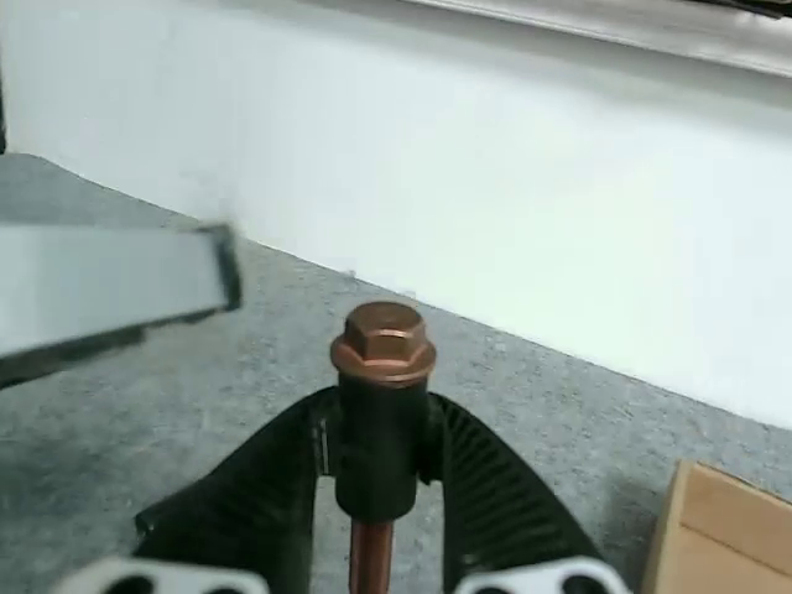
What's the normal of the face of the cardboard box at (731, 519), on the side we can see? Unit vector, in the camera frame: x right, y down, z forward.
x=-0.50, y=0.27, z=-0.83
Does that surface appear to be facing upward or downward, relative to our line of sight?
Down.
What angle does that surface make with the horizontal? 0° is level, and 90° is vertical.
88 degrees.
